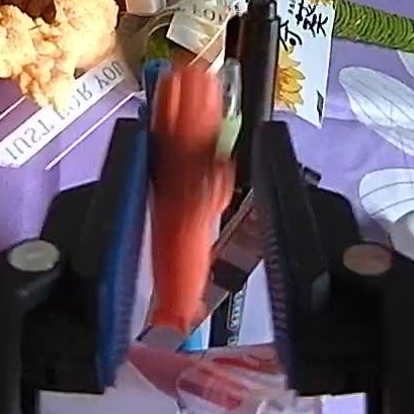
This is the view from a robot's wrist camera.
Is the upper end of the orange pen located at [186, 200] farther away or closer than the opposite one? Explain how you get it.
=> Ends: upper [190, 62]; lower [182, 337]
Axis, lower to upper (right, down, forward): (0.03, -0.99, -0.15)
Result: closer
